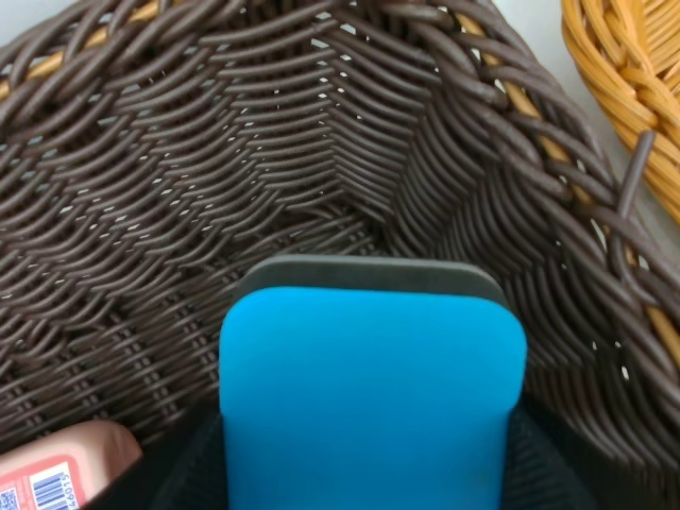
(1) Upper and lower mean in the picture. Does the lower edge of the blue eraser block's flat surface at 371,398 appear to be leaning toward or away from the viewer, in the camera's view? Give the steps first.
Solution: Normal (right, down, forward): x=-0.01, y=0.31, z=-0.95
Result: Away.
